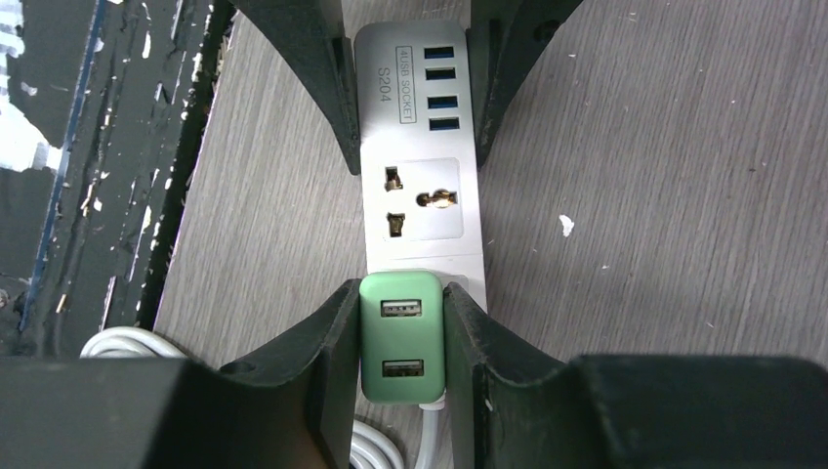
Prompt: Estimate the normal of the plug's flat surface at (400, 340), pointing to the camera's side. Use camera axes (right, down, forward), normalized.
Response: x=0.06, y=-0.07, z=-1.00

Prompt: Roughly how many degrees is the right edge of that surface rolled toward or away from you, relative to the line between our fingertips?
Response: Away from me by 3°.

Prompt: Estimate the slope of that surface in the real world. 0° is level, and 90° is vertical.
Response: 8°.

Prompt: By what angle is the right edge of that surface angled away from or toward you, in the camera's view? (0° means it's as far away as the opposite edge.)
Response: Away from me by 2°.

